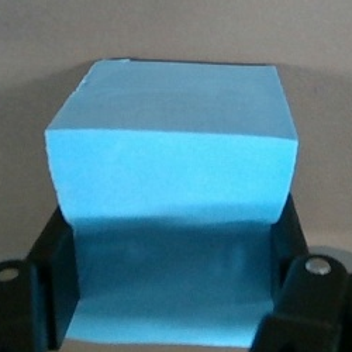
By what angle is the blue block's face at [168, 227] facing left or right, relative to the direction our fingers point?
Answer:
left by 1 deg
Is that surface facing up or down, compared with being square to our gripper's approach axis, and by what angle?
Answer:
down by 6 deg
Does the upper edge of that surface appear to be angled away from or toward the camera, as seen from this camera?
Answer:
toward
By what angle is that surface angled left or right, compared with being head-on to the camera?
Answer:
left by 5 deg
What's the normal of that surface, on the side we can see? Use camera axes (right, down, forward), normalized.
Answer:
(-0.06, 0.47, -0.88)
